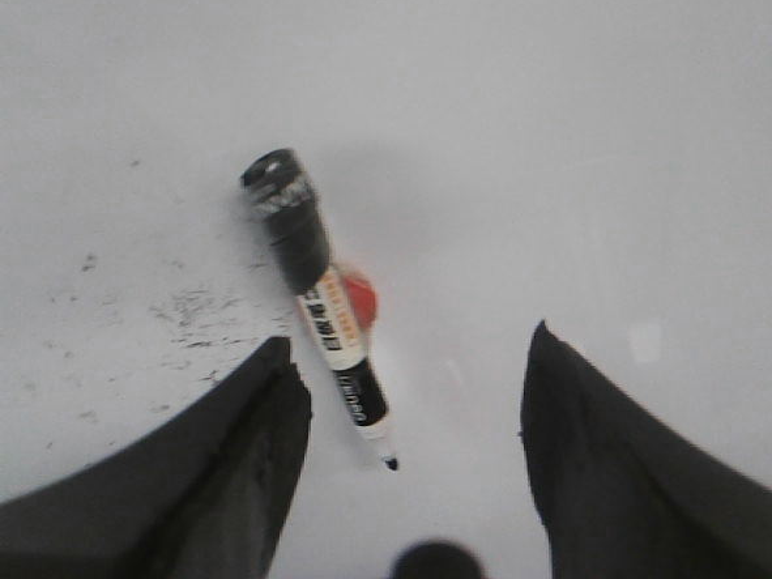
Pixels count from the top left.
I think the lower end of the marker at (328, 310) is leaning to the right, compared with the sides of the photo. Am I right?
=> yes
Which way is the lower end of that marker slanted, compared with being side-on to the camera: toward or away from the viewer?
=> away from the viewer
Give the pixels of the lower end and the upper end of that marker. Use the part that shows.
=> (394, 470) and (264, 154)
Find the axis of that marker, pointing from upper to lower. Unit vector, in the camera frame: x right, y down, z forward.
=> (0.29, 0.82, 0.50)
